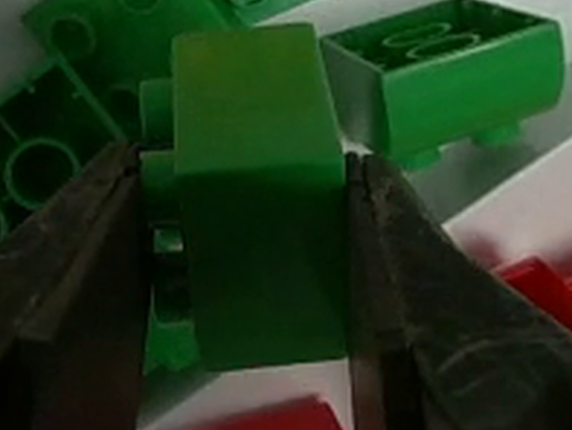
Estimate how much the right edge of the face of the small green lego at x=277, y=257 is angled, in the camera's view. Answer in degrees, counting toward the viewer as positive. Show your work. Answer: Normal (right, down, forward): x=0.10, y=0.52, z=-0.85
Result: -6
